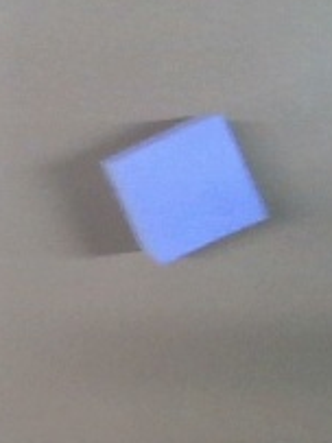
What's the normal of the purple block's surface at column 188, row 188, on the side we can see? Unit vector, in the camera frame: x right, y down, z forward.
(0.14, 0.09, -0.99)
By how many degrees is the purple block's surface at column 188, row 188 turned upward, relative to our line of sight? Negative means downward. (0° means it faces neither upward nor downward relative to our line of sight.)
-3
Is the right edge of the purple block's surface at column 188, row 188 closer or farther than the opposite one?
Farther.
